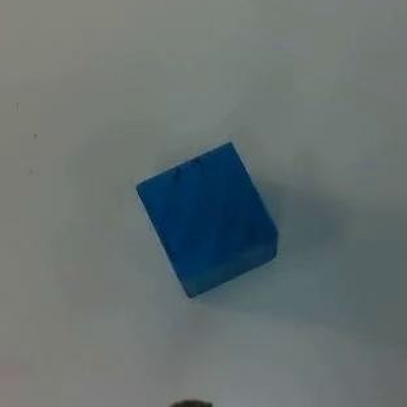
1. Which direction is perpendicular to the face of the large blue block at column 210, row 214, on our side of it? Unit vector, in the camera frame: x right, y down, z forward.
(-0.06, -0.31, -0.95)
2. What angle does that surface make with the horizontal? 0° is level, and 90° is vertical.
1 deg
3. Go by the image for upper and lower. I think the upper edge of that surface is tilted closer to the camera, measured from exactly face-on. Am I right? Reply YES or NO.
NO
